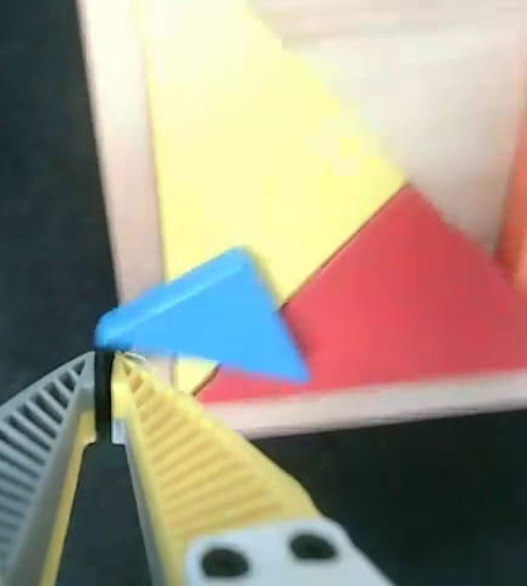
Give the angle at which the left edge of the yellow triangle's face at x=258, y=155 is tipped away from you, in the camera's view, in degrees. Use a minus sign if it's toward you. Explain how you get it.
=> Normal (right, down, forward): x=0.18, y=0.43, z=-0.88
Result: -11
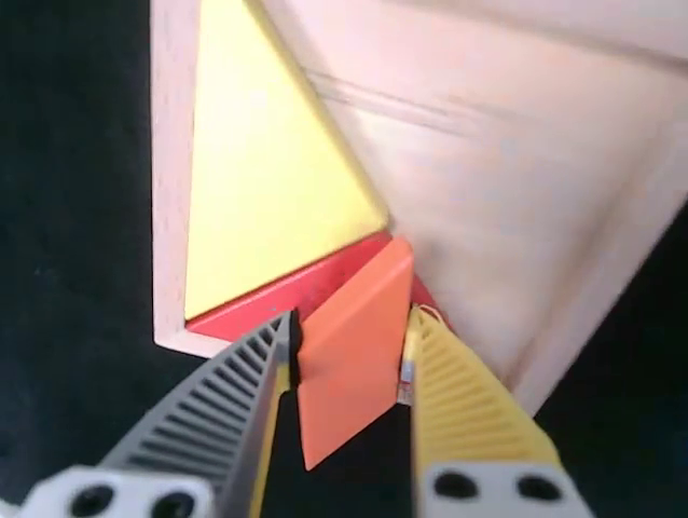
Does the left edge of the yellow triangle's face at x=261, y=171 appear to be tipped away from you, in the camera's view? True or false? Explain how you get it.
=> Normal (right, down, forward): x=-0.12, y=0.55, z=-0.83
Result: true
